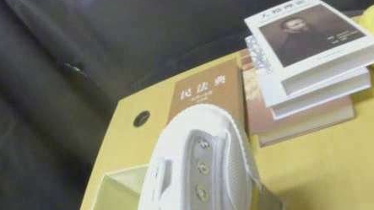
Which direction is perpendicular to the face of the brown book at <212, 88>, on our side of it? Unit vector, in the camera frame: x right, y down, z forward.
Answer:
[-0.56, -0.61, -0.56]
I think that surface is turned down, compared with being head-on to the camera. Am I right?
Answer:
nope
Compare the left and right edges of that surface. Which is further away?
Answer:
the left edge
